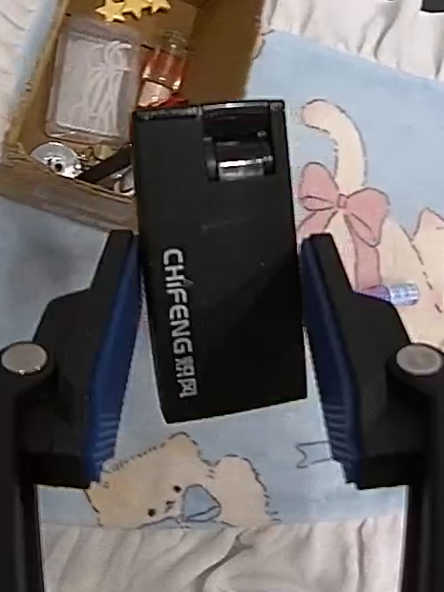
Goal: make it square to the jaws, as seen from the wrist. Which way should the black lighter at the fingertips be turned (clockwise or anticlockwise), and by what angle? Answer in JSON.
{"turn": "clockwise", "degrees": 5}
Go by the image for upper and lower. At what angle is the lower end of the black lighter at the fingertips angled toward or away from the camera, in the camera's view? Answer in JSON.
{"direction": "away", "degrees": 12}
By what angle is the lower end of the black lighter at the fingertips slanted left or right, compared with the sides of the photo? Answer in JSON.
{"direction": "right", "degrees": 5}
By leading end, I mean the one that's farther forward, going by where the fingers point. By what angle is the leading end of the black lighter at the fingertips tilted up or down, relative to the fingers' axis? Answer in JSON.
{"direction": "up", "degrees": 70}
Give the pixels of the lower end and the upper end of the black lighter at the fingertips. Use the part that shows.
234,419 and 208,103
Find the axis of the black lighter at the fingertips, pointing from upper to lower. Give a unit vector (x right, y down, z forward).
x=0.08, y=0.96, z=0.26
